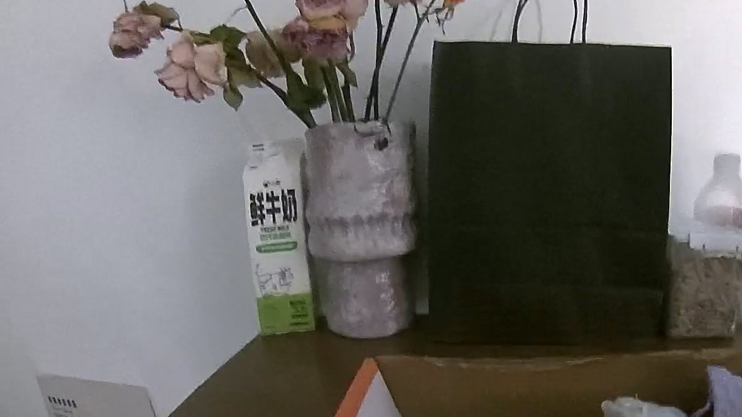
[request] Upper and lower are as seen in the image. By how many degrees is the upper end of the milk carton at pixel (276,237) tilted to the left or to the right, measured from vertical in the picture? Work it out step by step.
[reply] Ends: upper (271,141); lower (286,333)
Result: 5 degrees to the left
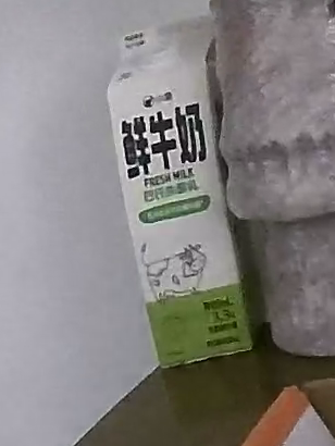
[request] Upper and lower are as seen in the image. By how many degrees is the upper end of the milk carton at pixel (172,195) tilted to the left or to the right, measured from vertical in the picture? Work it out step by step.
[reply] Ends: upper (149,26); lower (209,362)
Result: 10 degrees to the left
